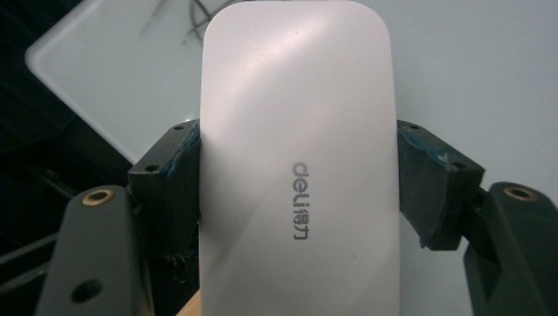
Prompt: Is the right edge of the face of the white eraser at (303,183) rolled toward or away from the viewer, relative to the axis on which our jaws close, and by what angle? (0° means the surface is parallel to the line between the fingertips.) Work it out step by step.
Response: Normal (right, down, forward): [-0.01, -0.06, -1.00]
Line between the fingertips: [1.00, 0.00, 0.00]
Result: Toward the viewer by 1°.

